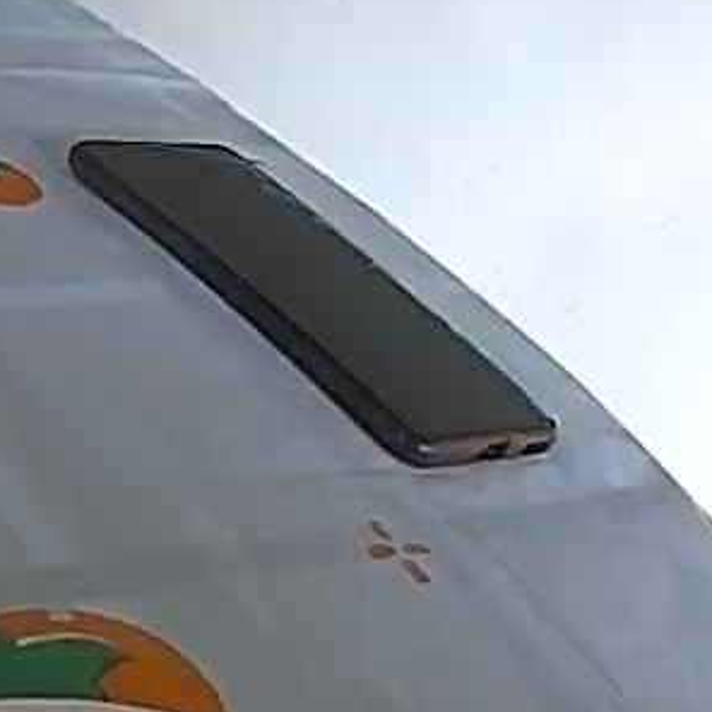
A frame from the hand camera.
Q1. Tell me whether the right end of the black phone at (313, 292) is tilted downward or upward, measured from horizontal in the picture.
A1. down

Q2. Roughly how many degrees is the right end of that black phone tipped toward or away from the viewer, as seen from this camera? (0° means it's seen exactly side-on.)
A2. toward by 31 degrees

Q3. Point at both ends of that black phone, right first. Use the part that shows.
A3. (528, 474) and (85, 127)

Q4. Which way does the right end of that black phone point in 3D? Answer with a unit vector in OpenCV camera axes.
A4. x=0.69, y=0.55, z=-0.46

